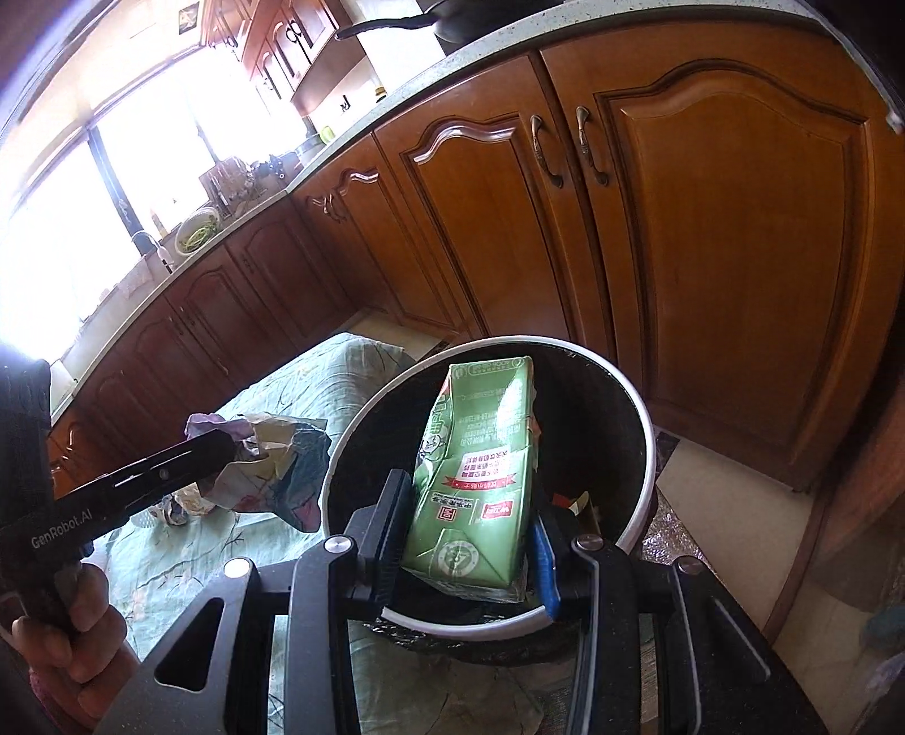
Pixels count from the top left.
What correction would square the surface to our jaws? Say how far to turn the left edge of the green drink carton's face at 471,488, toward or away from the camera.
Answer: turn it toward the camera by 23°
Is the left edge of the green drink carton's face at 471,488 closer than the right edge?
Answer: no
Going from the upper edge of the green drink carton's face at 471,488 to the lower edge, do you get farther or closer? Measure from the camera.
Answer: closer
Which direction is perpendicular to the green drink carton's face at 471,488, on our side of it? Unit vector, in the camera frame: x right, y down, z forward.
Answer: (-0.40, -0.71, -0.58)
